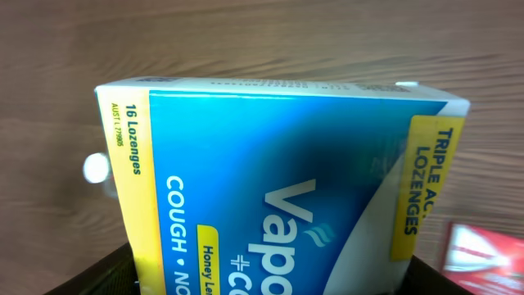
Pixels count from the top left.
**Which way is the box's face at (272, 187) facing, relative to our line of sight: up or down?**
down

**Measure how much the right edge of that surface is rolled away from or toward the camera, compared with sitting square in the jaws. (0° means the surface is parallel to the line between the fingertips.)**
5 degrees toward

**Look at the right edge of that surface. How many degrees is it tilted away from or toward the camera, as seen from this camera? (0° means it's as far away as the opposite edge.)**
3 degrees toward

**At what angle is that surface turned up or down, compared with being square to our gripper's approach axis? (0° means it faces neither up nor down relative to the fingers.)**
6 degrees up

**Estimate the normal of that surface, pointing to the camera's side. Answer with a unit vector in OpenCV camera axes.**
[-0.09, 0.31, -0.95]

